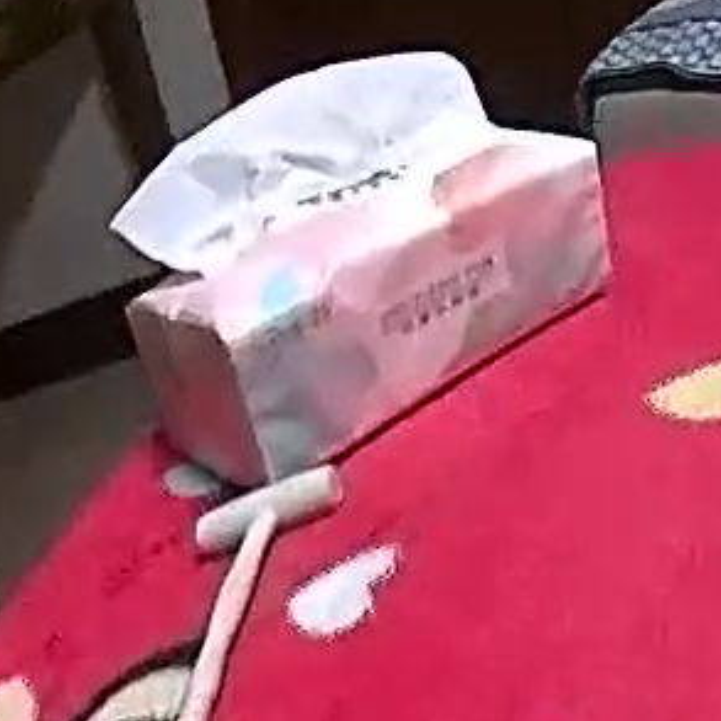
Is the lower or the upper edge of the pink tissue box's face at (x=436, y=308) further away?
Lower.
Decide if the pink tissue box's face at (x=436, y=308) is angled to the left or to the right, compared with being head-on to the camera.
Right.
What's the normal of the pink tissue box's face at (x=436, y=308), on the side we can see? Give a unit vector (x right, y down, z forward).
(0.50, 0.24, -0.83)
